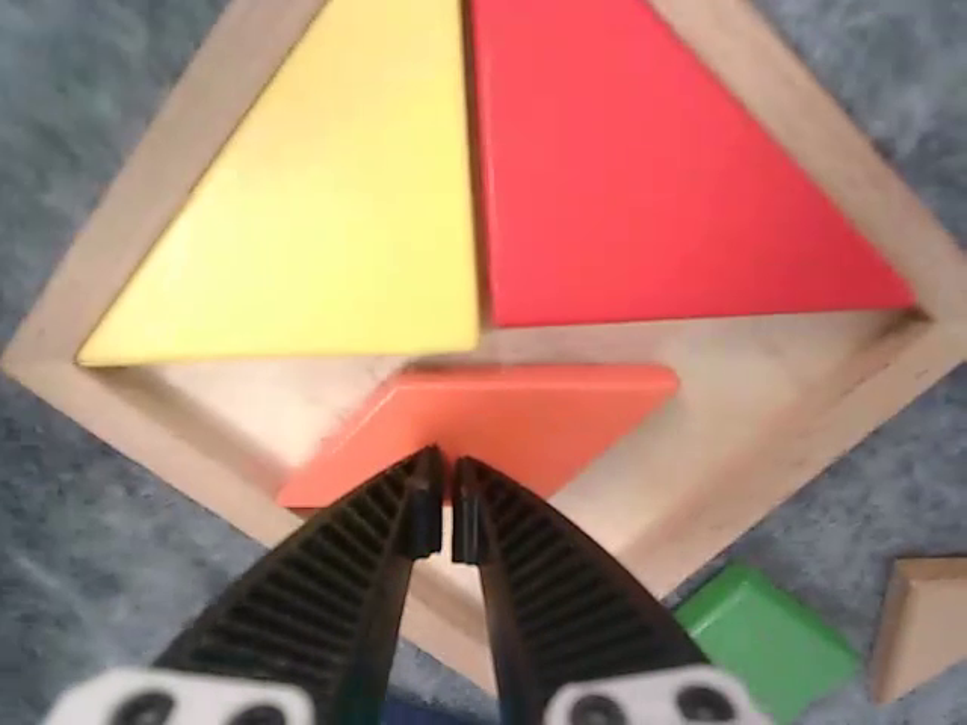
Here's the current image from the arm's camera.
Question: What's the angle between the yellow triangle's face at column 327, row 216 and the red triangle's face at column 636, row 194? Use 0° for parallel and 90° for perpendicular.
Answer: 2 degrees

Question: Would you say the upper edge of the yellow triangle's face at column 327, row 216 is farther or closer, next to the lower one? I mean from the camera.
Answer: closer

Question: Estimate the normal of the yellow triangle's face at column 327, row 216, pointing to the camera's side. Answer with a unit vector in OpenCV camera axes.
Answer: (-0.03, 0.34, -0.94)

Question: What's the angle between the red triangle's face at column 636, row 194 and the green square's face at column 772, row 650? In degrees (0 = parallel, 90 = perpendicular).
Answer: 2 degrees

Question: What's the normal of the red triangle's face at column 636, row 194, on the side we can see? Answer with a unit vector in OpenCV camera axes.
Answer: (0.00, 0.35, -0.93)

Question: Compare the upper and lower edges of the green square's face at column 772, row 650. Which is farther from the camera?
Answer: lower

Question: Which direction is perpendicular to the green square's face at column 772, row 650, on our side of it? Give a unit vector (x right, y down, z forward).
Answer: (-0.03, 0.37, -0.93)

